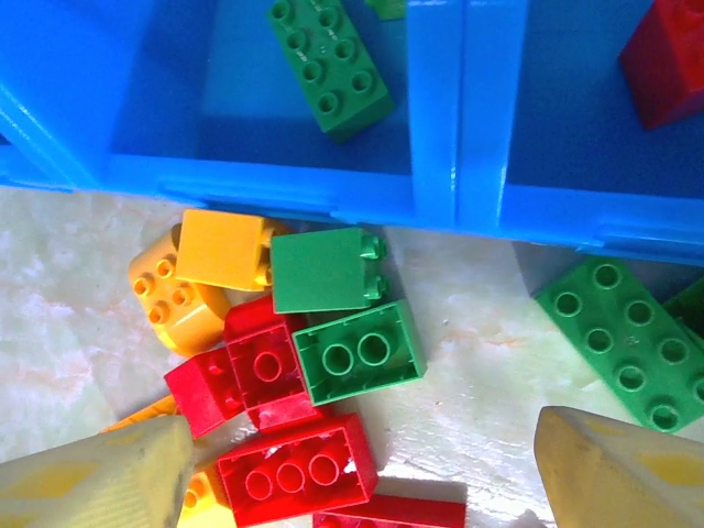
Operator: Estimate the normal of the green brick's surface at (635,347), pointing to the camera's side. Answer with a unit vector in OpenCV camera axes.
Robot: [-0.30, -0.05, -0.95]
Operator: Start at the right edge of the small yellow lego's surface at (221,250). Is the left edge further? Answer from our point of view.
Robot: yes
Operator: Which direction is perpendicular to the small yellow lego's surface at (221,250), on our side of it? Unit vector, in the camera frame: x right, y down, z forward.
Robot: [-0.28, -0.02, -0.96]
